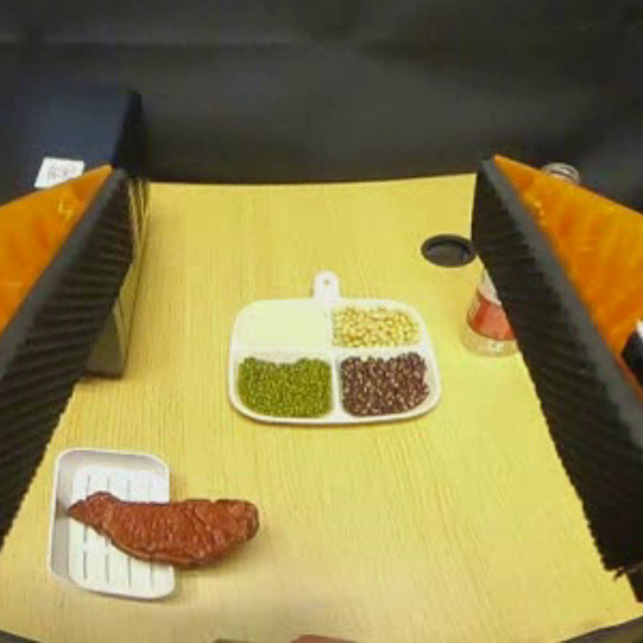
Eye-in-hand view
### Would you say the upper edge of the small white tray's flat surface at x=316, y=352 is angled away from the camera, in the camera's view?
yes

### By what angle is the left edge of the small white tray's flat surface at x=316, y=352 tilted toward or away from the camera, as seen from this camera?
2° toward the camera

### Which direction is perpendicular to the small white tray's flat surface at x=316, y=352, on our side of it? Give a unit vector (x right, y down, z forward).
(0.04, -0.57, -0.82)

